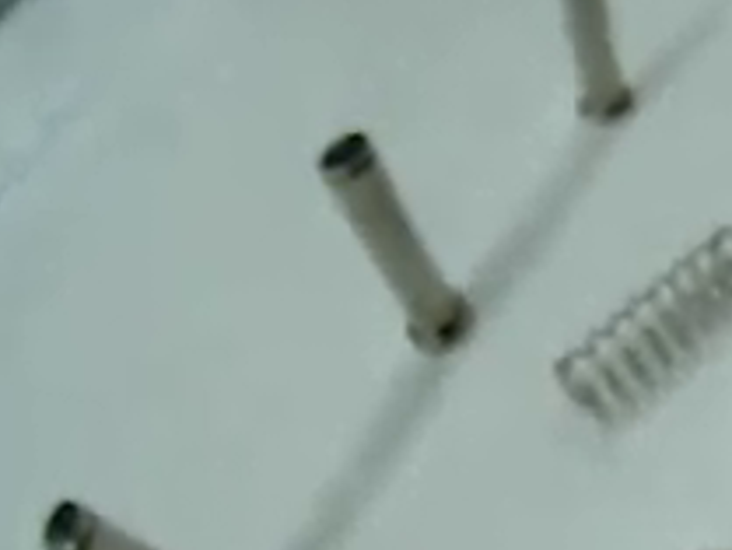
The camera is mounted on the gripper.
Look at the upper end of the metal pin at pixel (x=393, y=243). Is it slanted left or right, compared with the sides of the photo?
Left

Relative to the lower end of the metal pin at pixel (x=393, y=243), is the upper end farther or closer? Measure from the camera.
Closer

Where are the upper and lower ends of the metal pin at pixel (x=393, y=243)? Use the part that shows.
(x=335, y=142) and (x=454, y=342)

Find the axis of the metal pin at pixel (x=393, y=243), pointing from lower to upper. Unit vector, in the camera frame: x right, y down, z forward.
x=-0.43, y=-0.61, z=-0.66

